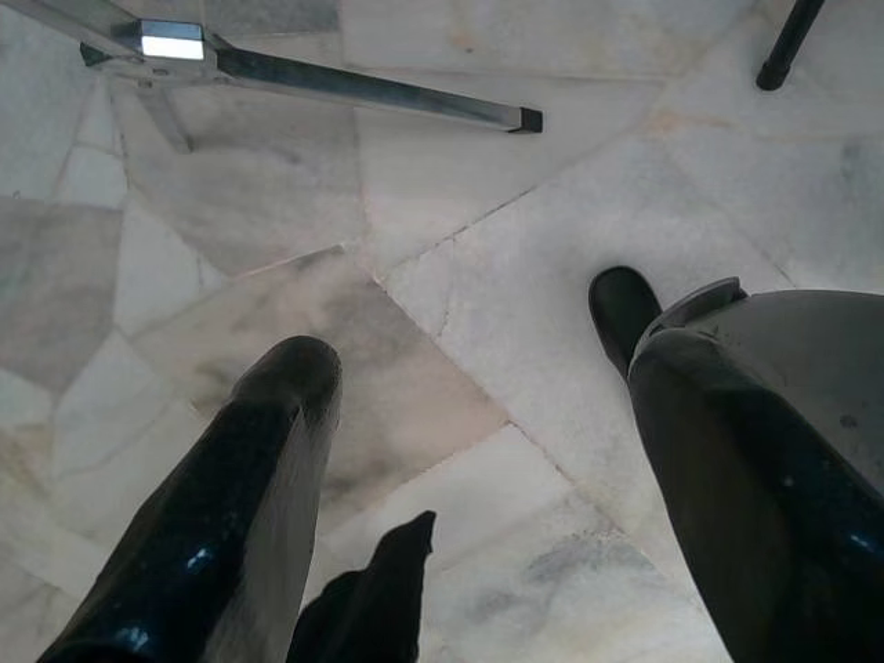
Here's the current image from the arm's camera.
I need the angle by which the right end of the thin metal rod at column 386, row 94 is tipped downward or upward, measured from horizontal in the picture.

11 deg down

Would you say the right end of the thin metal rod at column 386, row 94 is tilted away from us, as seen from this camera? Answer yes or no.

yes

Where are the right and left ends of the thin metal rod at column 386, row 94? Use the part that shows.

column 541, row 125 and column 217, row 62

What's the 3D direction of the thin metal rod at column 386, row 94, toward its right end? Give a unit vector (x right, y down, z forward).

(0.70, -0.15, 0.69)

